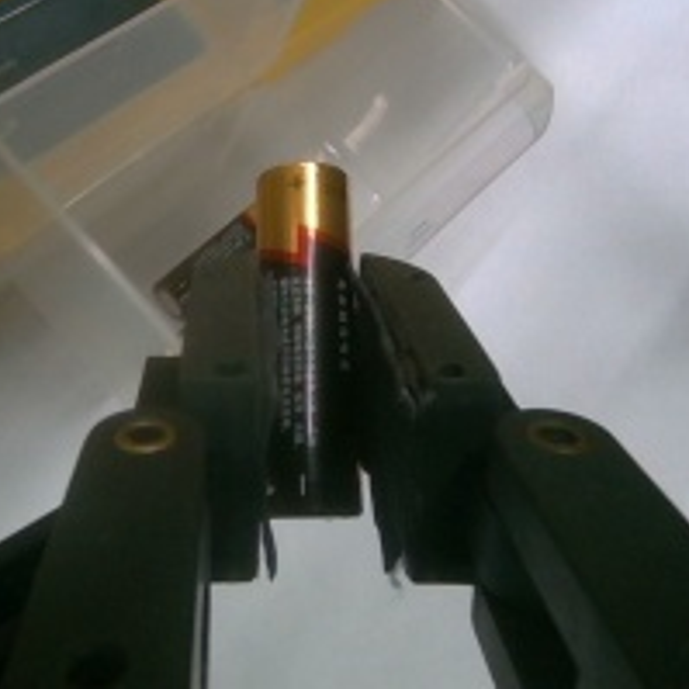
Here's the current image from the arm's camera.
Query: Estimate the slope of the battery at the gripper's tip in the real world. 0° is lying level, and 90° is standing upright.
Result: 13°
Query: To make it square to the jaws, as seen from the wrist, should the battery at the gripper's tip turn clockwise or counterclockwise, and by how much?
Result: Turn it 2° clockwise
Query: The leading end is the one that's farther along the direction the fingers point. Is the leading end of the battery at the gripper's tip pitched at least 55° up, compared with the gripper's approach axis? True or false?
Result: True
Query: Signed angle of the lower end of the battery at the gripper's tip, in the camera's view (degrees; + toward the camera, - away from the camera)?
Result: 4
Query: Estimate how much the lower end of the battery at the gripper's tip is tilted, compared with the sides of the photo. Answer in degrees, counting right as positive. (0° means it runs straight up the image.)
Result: 3
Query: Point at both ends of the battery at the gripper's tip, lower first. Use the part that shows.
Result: (x=315, y=514) and (x=299, y=163)
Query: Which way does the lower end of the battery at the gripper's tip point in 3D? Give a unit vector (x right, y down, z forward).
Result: x=0.05, y=1.00, z=-0.05
